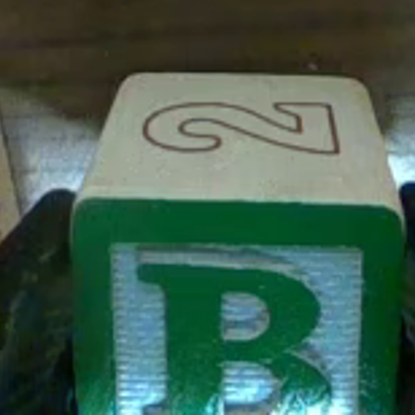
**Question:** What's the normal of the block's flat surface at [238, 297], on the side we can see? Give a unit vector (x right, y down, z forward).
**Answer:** x=-0.07, y=0.36, z=-0.93

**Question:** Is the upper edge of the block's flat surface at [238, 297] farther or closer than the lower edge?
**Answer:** closer

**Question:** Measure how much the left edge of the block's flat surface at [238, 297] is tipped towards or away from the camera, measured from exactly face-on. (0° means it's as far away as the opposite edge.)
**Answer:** 2 degrees away from the camera

